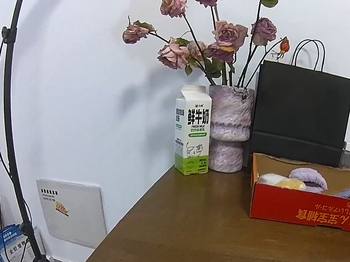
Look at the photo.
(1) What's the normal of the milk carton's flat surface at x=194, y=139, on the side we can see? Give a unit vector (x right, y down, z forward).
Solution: x=0.33, y=0.15, z=-0.93
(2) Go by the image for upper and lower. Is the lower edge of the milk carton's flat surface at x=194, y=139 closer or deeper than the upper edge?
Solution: deeper
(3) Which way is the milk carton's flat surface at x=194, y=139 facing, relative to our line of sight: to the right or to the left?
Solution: to the right
